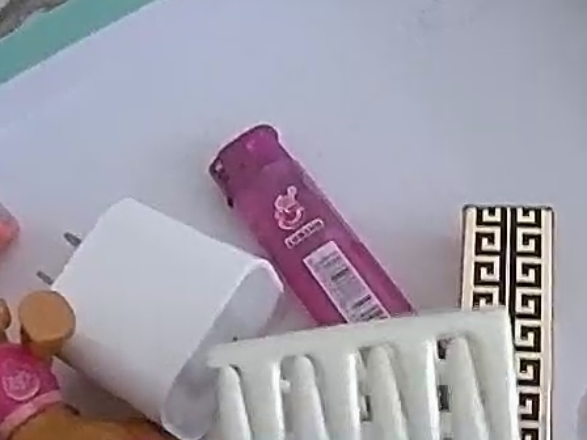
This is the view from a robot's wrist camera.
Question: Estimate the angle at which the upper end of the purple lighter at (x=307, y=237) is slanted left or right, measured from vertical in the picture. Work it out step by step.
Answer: Ends: upper (x=230, y=140); lower (x=384, y=335)
Result: left by 38°

